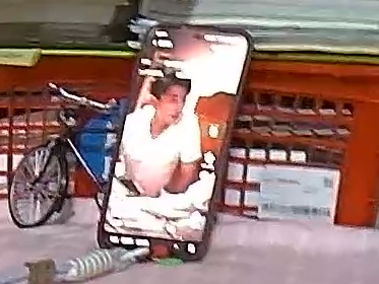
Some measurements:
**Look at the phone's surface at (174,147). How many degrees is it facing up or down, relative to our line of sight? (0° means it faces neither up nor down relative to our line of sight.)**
11° up

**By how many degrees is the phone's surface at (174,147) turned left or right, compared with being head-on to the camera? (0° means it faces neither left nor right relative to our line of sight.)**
13° left

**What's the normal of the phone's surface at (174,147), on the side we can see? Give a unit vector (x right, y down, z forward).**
(-0.21, -0.19, -0.96)

